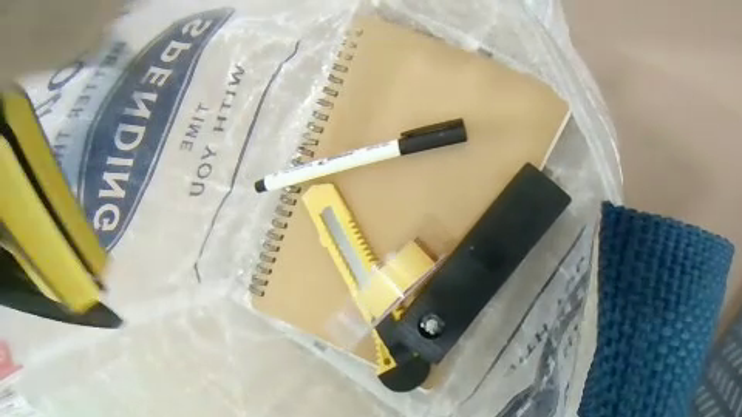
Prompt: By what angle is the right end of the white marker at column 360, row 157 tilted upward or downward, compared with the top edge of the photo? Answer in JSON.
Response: {"direction": "up", "degrees": 16}

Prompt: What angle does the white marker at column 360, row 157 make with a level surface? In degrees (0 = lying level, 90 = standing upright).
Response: 3°

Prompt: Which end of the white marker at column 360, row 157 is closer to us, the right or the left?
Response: right

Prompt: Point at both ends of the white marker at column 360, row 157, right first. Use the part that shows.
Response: column 465, row 130 and column 256, row 189

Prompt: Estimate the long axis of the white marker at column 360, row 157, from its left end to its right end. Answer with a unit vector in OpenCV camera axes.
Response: x=0.91, y=-0.22, z=-0.34

